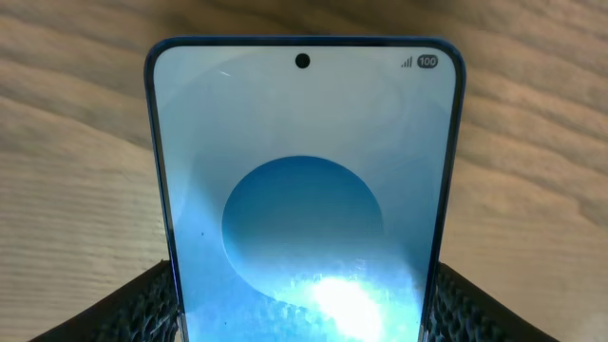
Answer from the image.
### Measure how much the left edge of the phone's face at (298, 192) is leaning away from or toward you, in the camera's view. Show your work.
Normal (right, down, forward): x=-0.02, y=0.29, z=-0.96
Result: 2° away

